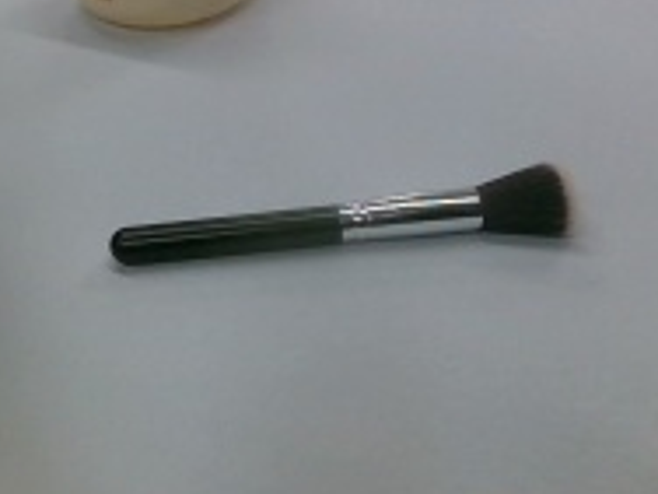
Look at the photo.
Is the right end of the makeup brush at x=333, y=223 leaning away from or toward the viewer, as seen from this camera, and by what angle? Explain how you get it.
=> Ends: right x=565, y=198; left x=113, y=247
Axis, left to right (right, down, forward): x=0.99, y=-0.11, z=0.10
Result: 7 degrees away
